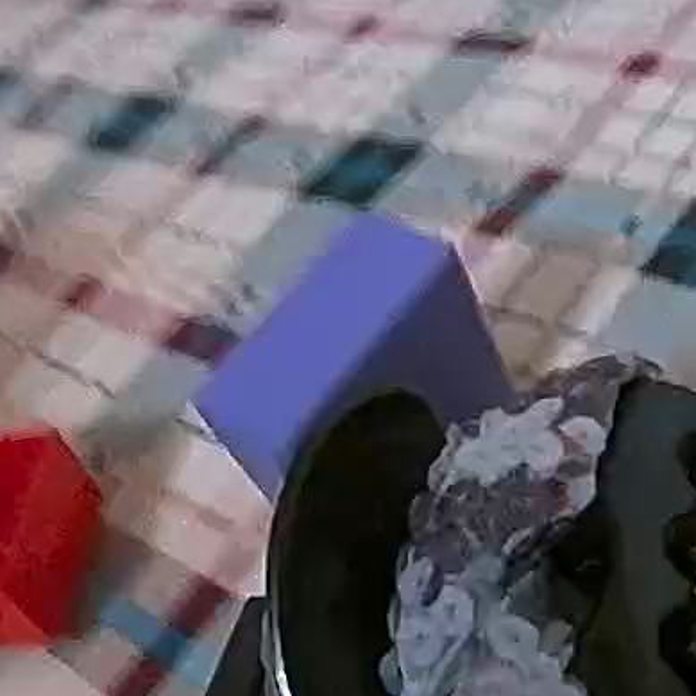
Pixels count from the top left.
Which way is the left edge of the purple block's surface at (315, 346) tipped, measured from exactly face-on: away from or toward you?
Away.
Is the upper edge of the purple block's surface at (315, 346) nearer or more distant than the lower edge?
More distant.
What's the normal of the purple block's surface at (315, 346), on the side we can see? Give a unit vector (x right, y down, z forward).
(-0.36, -0.59, -0.72)
